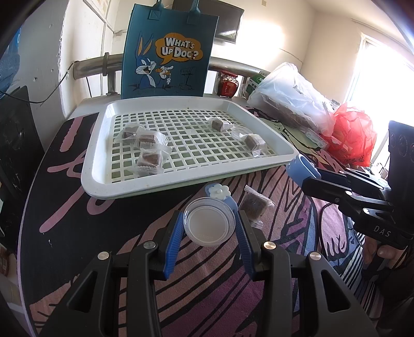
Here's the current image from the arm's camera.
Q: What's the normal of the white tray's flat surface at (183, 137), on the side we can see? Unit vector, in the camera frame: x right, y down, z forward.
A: [0.19, -0.75, -0.64]
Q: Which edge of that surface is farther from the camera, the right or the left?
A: right
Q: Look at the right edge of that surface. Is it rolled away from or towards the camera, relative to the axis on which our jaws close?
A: away
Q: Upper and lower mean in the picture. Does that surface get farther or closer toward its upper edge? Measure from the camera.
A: farther
